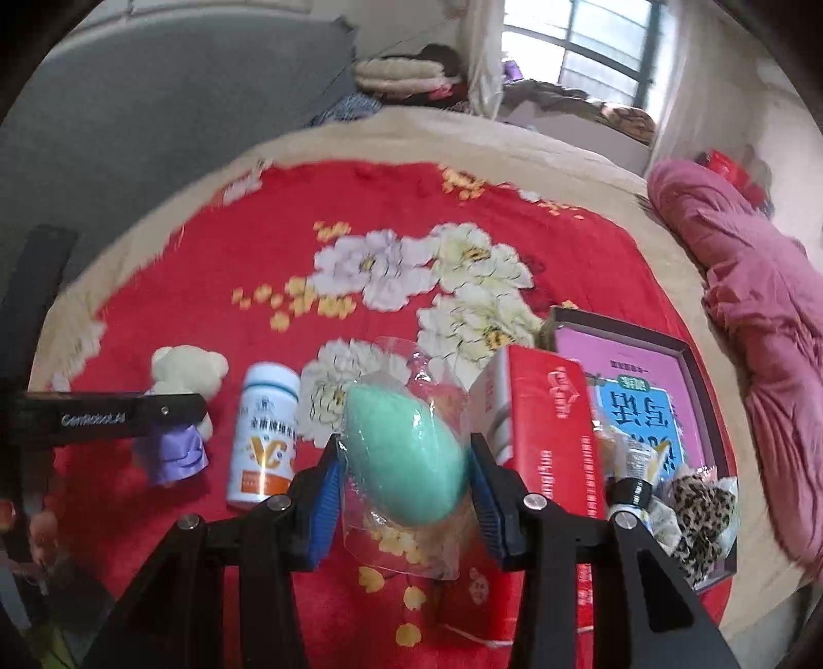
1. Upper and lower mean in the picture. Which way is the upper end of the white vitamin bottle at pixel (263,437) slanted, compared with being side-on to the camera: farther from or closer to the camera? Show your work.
Ends: upper (277,363); lower (255,512)
Axis, lower to upper (right, down, forward): [-0.07, -0.74, 0.67]
Result: farther from the camera
